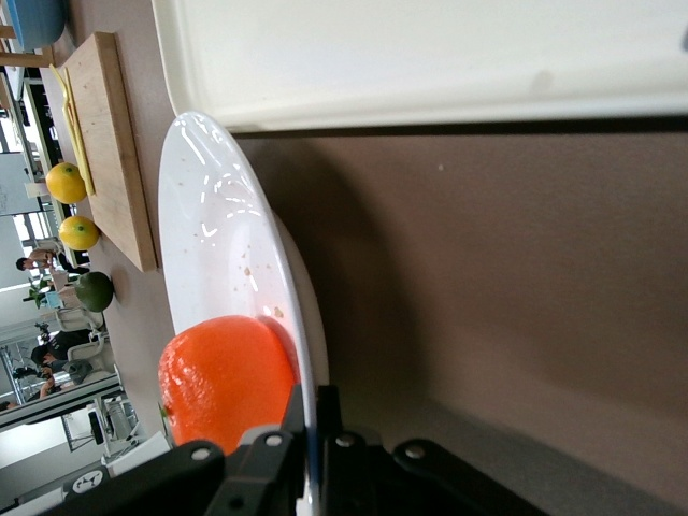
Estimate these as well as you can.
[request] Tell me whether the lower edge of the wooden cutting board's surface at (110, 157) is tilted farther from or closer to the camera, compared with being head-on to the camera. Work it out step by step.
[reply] Normal (right, down, forward): [-0.78, 0.23, -0.59]
Result: farther from the camera
